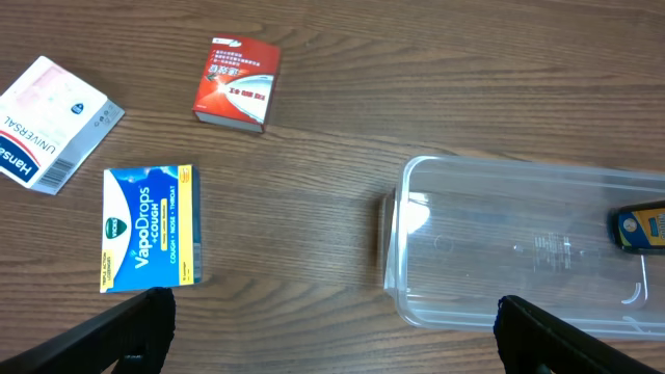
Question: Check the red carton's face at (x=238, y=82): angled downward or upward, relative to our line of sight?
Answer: up

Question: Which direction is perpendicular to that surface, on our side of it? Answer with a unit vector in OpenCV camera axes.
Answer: x=0.11, y=-0.15, z=-0.98

